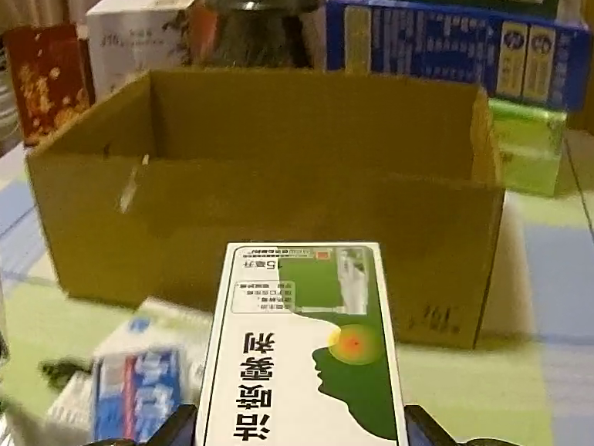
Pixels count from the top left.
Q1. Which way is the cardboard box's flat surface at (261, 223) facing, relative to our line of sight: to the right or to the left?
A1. Left

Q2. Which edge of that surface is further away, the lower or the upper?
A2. Lower

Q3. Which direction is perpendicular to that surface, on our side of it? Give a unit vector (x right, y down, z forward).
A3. [-0.21, 0.49, -0.85]

